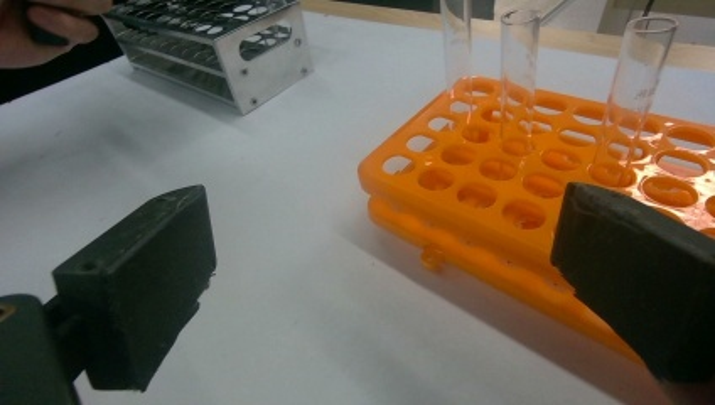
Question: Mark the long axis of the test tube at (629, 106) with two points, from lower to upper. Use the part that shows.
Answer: (608, 185) and (654, 16)

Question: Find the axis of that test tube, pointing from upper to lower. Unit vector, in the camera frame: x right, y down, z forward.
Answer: [0.32, 0.62, 0.72]

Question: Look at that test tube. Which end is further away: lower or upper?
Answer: Lower.

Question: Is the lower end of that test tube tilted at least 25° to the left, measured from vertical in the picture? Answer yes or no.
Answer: No.

